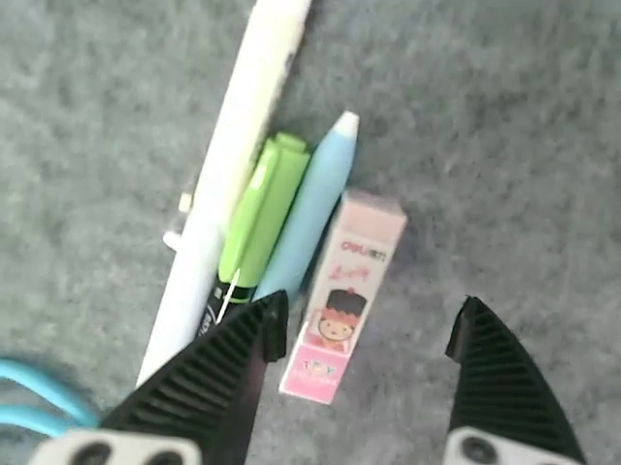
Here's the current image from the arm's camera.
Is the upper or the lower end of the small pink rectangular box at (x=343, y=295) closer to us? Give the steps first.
Ends: lower (x=304, y=402); upper (x=379, y=194)
Axis, upper to lower (right, down, forward): [-0.29, 0.91, 0.29]
Result: upper
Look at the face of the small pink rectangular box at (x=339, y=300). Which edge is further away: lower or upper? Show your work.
Normal (right, down, forward): [0.01, 0.31, -0.95]
Result: lower
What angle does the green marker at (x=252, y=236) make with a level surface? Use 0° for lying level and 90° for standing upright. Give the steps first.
Ends: lower (x=208, y=339); upper (x=295, y=136)
Axis, upper to lower (right, down, forward): [-0.41, 0.87, 0.28]
Up: [-0.01, 0.25, -0.97]
Result: 3 degrees
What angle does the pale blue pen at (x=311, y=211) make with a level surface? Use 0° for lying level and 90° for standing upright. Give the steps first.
Ends: upper (x=351, y=112); lower (x=271, y=307)
Axis, lower to upper (right, down, forward): [0.37, -0.90, -0.22]
Up: [-0.01, 0.25, -0.97]
Result: 1 degree
